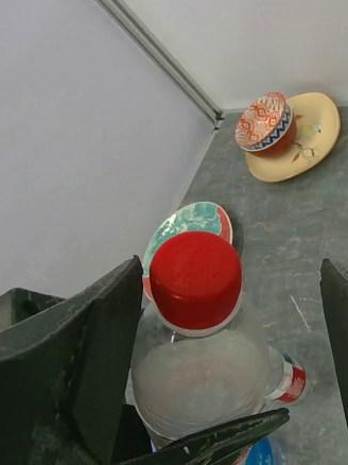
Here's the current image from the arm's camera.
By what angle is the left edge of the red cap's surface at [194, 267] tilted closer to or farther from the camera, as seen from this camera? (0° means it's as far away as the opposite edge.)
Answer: 3 degrees farther
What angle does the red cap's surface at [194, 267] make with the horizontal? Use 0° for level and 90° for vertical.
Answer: 35 degrees
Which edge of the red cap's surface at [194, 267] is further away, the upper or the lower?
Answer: Upper
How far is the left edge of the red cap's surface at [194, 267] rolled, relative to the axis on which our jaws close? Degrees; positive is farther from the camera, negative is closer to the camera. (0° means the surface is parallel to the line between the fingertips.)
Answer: -2
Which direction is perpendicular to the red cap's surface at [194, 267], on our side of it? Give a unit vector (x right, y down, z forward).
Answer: x=-0.09, y=-0.54, z=-0.84
